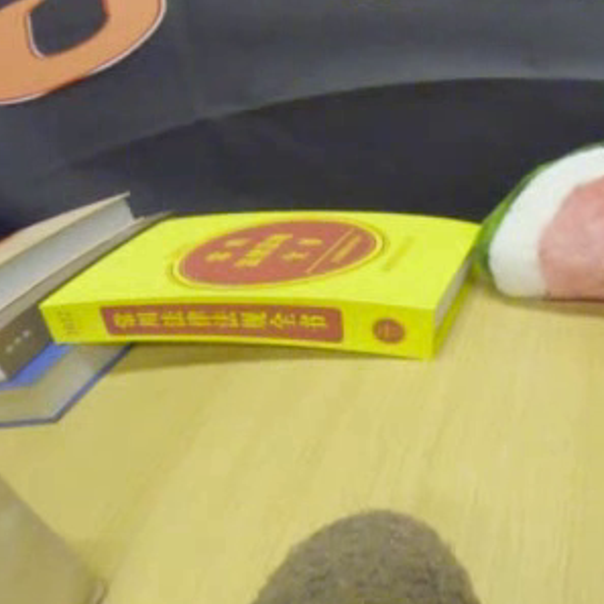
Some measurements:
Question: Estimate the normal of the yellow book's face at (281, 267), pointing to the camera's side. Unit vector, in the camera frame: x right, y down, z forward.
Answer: [-0.10, -0.87, -0.49]

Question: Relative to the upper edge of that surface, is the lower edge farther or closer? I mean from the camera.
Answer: Closer.

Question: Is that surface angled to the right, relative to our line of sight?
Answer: No.

